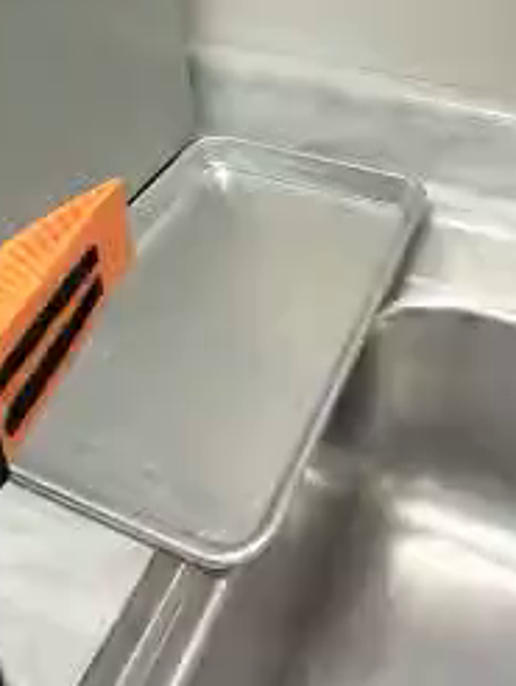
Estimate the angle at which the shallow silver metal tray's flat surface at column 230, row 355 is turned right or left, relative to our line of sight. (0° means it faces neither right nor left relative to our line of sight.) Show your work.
Normal (right, down, forward): x=-0.12, y=-0.60, z=-0.79
Result: Left by 11 degrees
